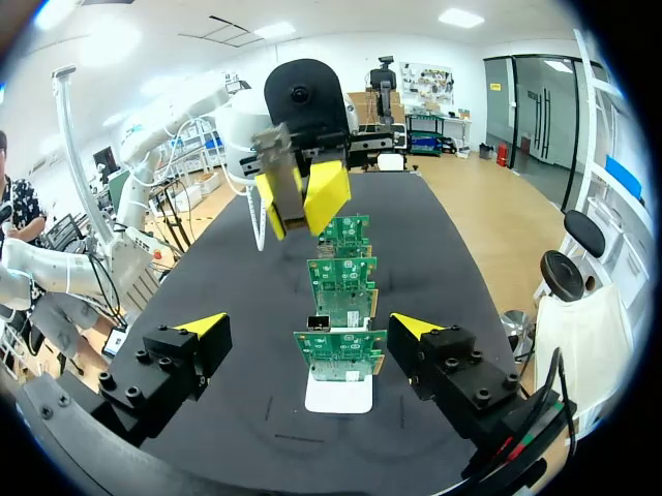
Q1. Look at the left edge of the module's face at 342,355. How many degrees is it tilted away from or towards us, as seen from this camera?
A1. 3 deg away from us

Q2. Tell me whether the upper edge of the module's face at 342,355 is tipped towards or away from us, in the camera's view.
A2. Towards us

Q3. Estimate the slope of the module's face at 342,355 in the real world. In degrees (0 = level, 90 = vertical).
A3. 90 deg

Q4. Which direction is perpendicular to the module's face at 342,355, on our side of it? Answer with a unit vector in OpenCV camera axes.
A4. (-0.04, 0.62, -0.79)

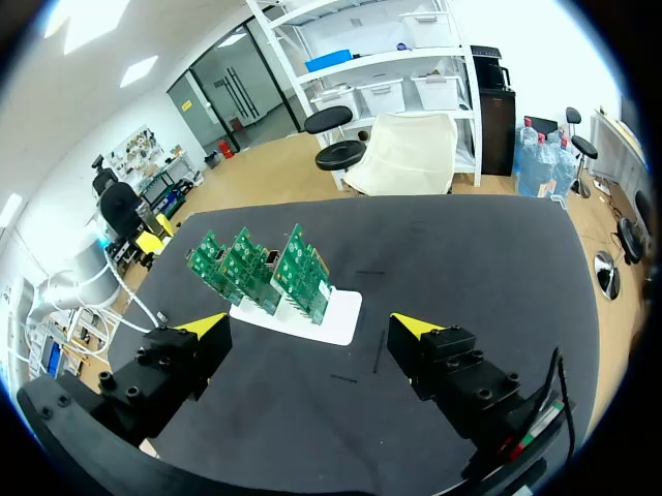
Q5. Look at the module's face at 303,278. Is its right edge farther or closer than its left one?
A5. Farther

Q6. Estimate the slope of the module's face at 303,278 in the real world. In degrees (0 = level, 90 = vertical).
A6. 89 deg

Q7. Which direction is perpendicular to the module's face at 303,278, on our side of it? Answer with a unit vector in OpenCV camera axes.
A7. (0.91, 0.03, -0.42)

